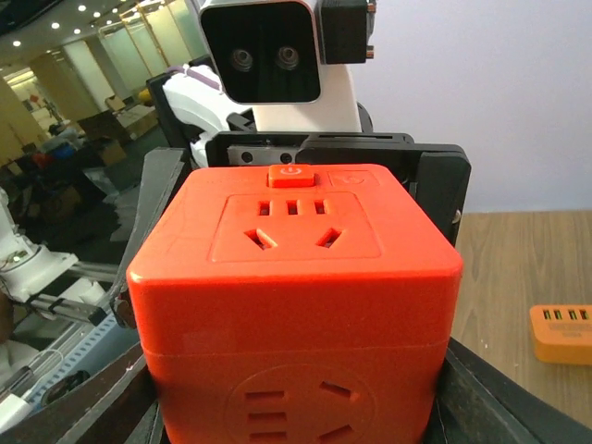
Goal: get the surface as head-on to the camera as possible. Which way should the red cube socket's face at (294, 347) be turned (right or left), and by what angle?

Turn it left by 2 deg.

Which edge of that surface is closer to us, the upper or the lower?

The upper edge.

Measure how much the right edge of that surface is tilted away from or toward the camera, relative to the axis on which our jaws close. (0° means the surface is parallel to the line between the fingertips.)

Away from the camera by 2 deg.

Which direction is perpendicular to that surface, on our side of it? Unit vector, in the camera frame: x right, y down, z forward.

x=0.03, y=0.40, z=-0.92

